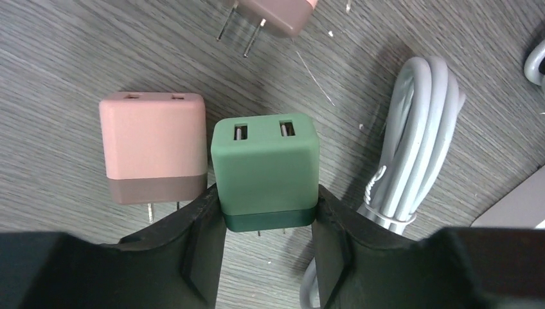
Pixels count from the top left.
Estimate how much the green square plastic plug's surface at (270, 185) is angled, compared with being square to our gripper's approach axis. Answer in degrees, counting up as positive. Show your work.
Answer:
Normal (right, down, forward): x=0.04, y=0.51, z=-0.86
Fingers: x=0.00, y=-0.76, z=0.65
Result: 19
